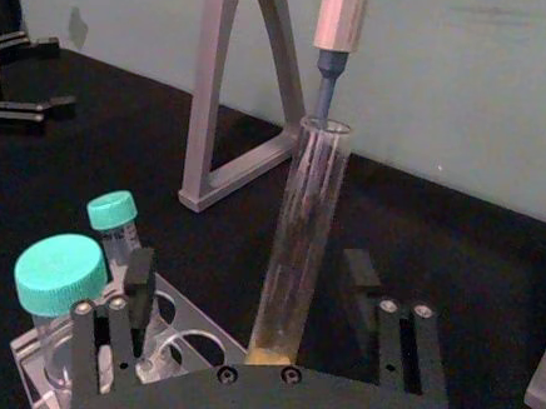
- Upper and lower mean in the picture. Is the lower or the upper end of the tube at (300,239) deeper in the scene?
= The lower end
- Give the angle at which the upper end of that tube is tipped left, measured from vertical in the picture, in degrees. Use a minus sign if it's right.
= -14
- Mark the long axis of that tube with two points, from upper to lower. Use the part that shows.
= (331,120) and (267,370)
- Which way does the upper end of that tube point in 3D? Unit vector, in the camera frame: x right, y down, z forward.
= [0.21, -0.88, -0.42]
